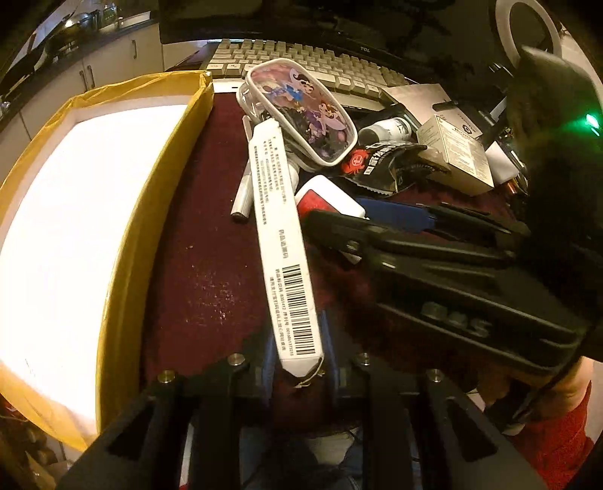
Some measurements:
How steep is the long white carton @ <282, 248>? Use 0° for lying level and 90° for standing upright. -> 13°
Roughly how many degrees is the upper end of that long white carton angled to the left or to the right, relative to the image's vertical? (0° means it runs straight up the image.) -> 9° to the left
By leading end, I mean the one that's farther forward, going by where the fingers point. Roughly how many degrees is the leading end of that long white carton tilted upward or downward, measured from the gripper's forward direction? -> 63° upward
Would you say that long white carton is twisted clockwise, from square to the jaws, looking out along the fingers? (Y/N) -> N
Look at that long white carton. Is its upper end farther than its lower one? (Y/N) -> Y
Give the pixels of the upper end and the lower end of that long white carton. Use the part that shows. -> <264, 119> and <304, 377>
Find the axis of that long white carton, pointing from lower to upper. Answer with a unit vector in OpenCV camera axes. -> (-0.17, -0.96, 0.23)
